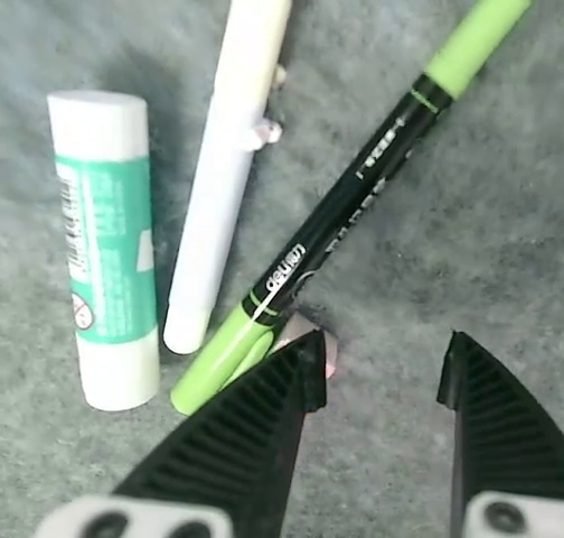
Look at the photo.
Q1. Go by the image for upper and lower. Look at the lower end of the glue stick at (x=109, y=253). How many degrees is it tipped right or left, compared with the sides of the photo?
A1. Right by 4°

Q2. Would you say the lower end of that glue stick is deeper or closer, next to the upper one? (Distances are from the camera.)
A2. Deeper

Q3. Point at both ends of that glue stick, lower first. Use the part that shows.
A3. (x=120, y=410) and (x=97, y=91)

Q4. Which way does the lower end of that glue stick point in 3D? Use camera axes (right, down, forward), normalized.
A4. (-0.06, 0.92, 0.39)

